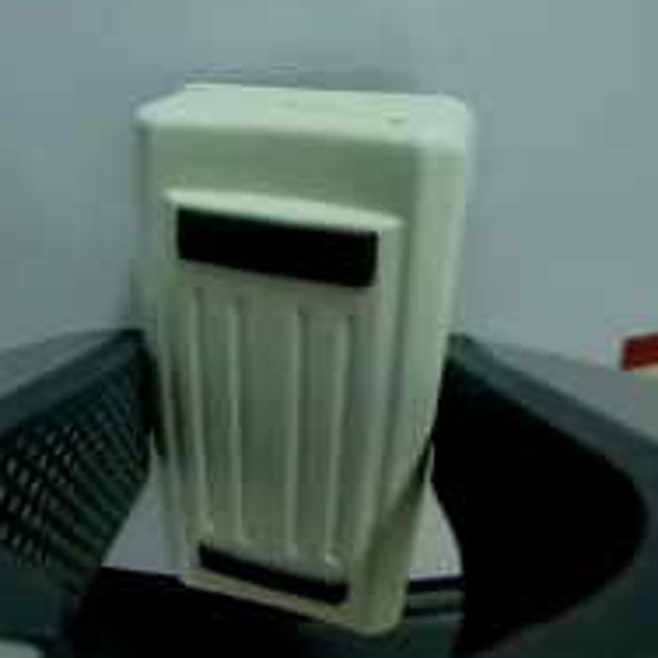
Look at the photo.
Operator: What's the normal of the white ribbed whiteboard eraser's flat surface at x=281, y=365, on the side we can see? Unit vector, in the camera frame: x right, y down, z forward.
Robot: [-0.17, 0.45, -0.88]
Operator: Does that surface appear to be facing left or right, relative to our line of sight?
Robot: Left
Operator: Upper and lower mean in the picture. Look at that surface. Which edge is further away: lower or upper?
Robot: Lower
